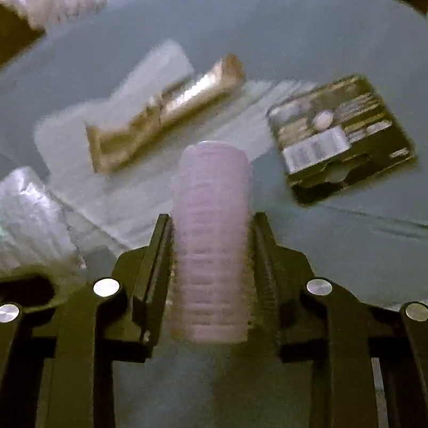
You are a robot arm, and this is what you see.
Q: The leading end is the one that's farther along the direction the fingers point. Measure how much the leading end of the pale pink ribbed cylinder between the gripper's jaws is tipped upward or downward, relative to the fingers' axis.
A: upward by 44°
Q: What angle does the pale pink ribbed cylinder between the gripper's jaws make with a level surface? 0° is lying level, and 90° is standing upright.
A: 6°
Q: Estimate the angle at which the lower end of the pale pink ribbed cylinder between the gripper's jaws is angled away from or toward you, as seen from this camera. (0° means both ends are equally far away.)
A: toward me by 16°
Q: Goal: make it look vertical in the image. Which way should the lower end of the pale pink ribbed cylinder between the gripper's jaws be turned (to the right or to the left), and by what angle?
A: turn it to the right by 1°
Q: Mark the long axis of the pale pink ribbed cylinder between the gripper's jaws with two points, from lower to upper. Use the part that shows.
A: [210, 344] and [215, 141]
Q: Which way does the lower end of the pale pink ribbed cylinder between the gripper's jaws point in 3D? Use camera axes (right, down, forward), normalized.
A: [-0.02, 0.94, -0.33]
